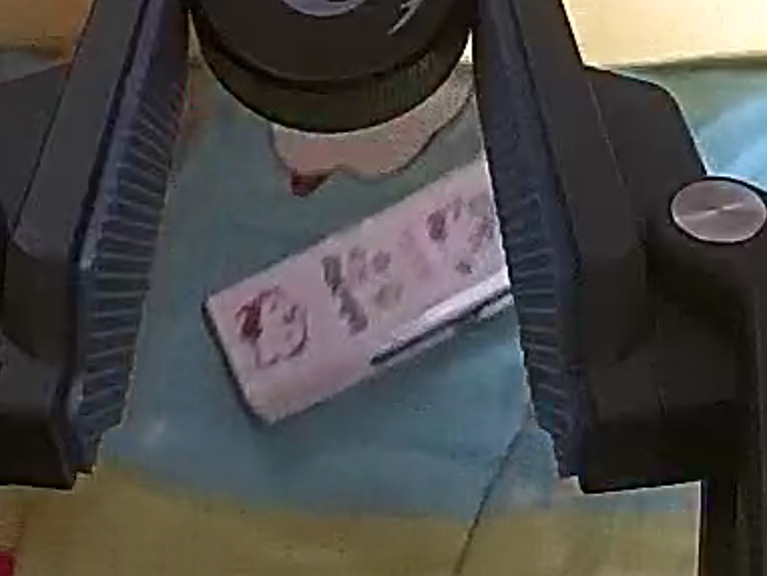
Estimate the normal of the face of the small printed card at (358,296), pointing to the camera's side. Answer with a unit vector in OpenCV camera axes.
[-0.28, -0.35, -0.89]
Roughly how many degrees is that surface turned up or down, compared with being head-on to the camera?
21° up
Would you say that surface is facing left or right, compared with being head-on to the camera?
Left
